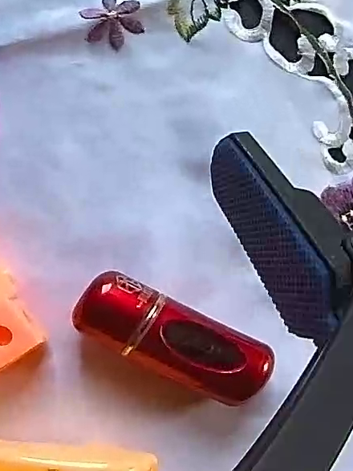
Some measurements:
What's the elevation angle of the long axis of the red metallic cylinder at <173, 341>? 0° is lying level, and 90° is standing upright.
2 degrees
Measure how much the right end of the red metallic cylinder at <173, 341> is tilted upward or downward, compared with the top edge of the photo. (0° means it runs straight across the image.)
27 degrees down
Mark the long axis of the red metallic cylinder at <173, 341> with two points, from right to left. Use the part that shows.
<265, 383> and <84, 292>
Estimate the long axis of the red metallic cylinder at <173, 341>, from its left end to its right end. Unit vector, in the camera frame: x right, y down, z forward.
x=0.88, y=0.48, z=0.01
